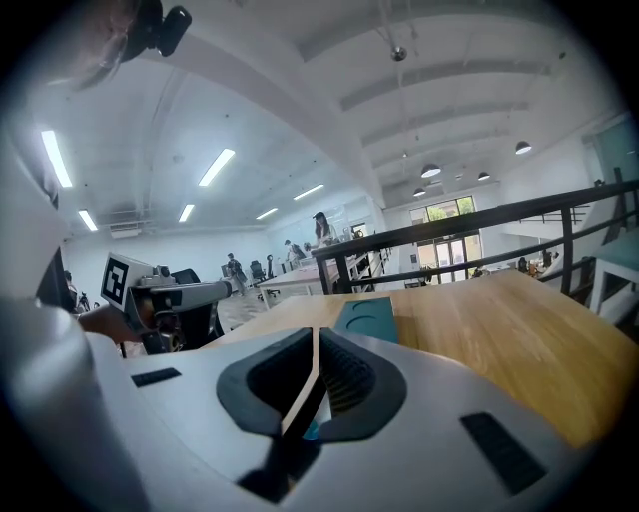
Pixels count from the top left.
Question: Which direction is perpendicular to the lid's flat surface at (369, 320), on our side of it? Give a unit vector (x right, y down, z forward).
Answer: (-0.21, -0.97, -0.08)

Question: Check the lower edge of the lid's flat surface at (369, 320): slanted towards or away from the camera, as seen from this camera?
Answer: towards

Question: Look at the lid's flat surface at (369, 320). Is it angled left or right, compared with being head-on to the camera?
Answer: left

